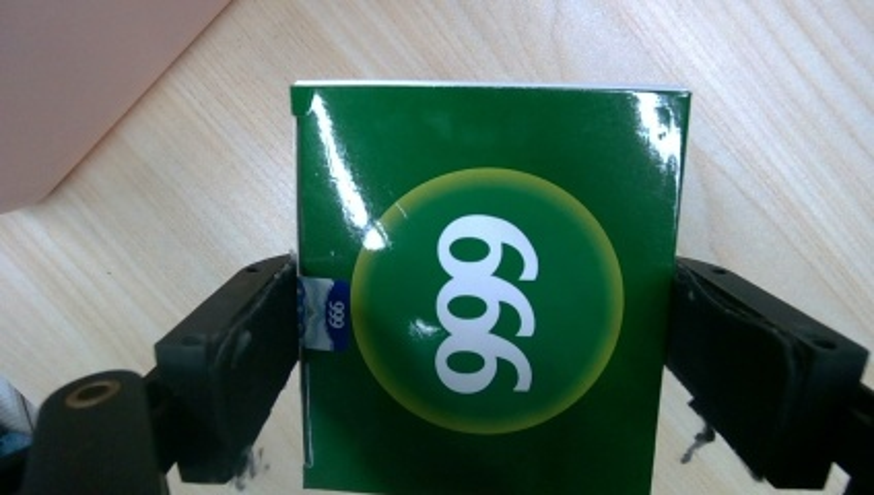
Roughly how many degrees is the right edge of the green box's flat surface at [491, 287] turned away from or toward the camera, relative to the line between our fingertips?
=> toward by 1 deg
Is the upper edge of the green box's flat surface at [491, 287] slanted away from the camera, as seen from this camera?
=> no
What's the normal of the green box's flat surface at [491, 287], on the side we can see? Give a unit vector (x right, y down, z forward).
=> [0.00, 0.15, -0.99]
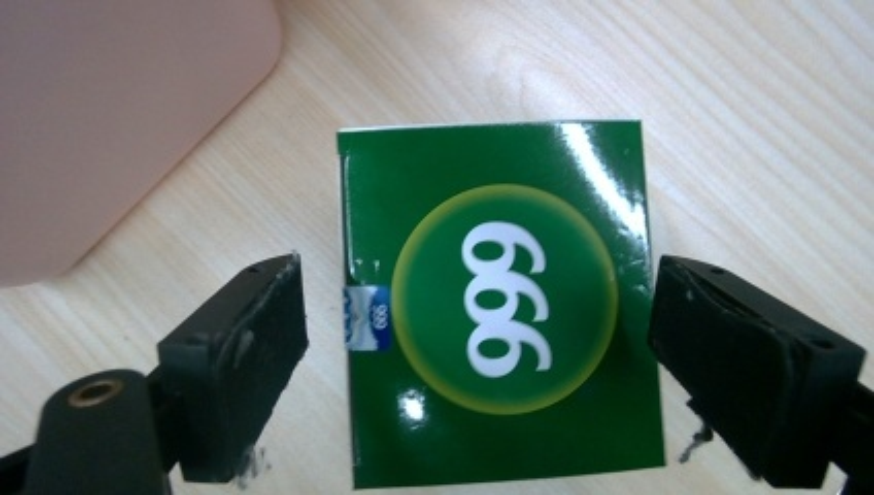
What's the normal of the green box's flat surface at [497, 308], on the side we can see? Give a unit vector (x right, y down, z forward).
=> [0.03, -0.04, -1.00]
